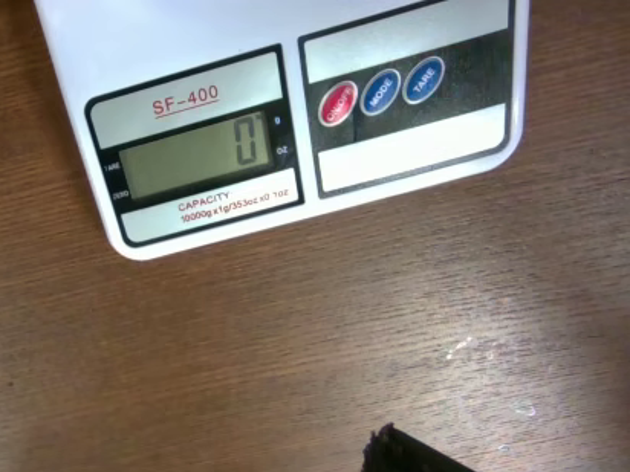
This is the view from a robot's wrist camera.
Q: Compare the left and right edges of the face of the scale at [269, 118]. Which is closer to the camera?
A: the left edge
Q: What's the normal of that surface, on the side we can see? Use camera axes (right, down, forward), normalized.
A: [0.32, 0.33, -0.89]
